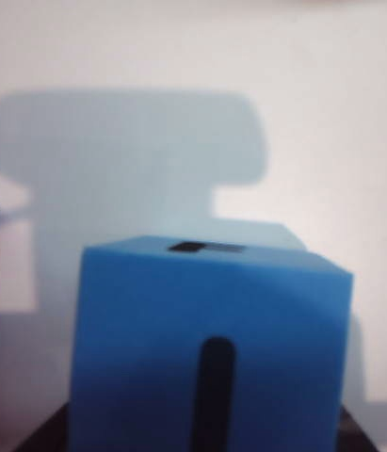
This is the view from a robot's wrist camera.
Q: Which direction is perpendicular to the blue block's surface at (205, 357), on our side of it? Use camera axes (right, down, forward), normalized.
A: [-0.10, 0.02, -0.99]
